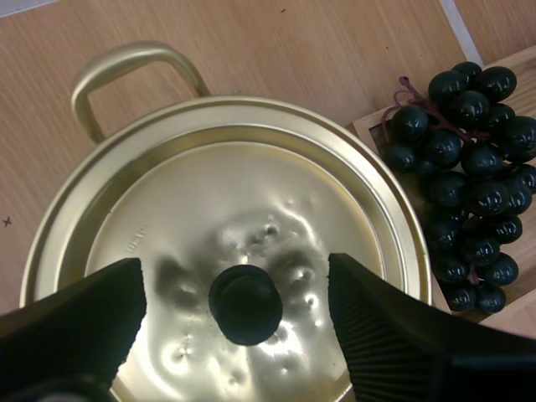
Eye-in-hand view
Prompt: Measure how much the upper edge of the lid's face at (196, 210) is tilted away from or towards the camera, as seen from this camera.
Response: 7° away from the camera

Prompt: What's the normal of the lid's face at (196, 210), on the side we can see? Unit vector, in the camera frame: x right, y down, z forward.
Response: x=0.13, y=-0.16, z=-0.98

